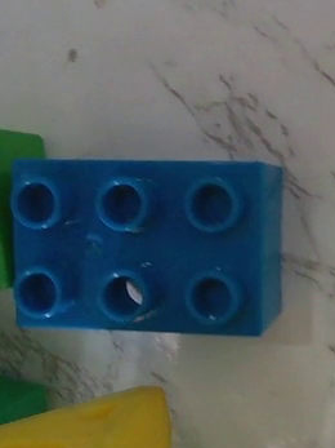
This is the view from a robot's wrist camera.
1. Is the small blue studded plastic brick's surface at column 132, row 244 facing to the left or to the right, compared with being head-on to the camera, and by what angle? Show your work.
Normal (right, down, forward): [-0.39, 0.05, -0.92]
Result: 27° left
